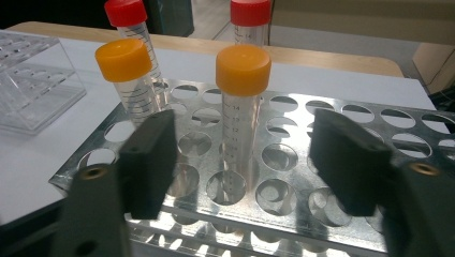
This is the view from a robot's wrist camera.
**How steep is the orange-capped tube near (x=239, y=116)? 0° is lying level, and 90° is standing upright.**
88 deg

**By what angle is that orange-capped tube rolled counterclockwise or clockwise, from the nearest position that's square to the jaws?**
0 deg

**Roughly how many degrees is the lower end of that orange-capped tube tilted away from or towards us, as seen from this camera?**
away from us by 46 deg

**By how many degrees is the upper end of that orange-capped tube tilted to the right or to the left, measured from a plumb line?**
to the right by 2 deg

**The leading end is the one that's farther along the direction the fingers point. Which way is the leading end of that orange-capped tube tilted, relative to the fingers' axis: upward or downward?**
downward

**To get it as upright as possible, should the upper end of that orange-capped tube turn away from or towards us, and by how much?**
turn it away from us by 2 deg

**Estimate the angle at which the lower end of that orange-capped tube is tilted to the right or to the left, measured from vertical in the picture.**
to the left by 4 deg

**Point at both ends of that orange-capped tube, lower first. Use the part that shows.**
(x=235, y=184) and (x=244, y=45)

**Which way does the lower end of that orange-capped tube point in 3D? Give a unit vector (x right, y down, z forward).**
[-0.01, 0.71, 0.70]

